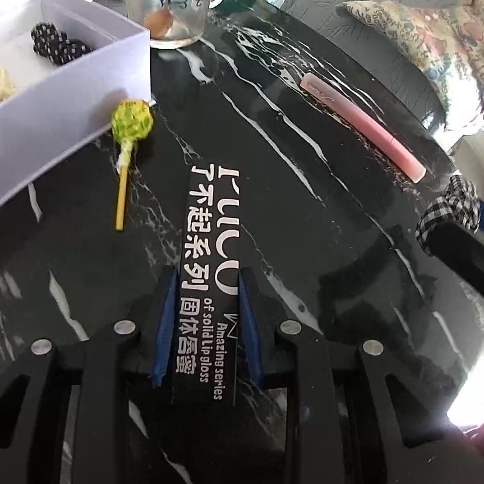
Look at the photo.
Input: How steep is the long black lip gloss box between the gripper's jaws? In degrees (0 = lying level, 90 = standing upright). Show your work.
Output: Ends: upper (216, 159); lower (199, 404)
Axis, lower to upper (right, down, forward): [0.01, -0.93, 0.37]
Up: [0.24, -0.35, -0.91]
Result: 0°
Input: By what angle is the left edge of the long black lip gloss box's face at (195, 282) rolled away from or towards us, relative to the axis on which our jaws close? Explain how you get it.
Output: Normal (right, down, forward): [0.23, -0.35, -0.91]
Line between the fingertips: [0.99, 0.00, 0.15]
Result: 5° towards
